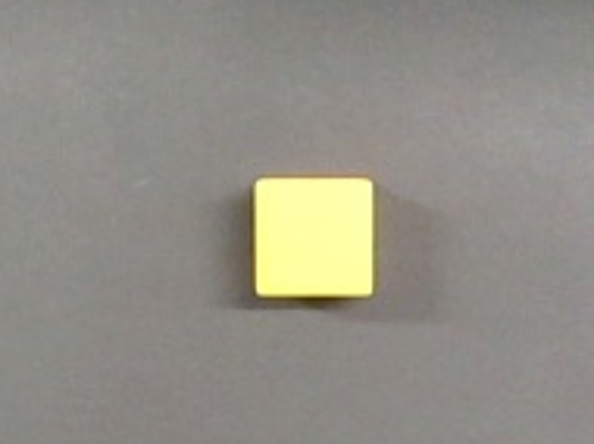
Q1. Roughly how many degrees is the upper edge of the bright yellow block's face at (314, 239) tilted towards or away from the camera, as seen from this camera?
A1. 2 degrees away

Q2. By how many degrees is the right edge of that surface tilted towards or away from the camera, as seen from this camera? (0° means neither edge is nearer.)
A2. 1 degree away

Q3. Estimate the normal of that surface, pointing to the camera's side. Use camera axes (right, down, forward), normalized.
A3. x=0.00, y=-0.05, z=-1.00

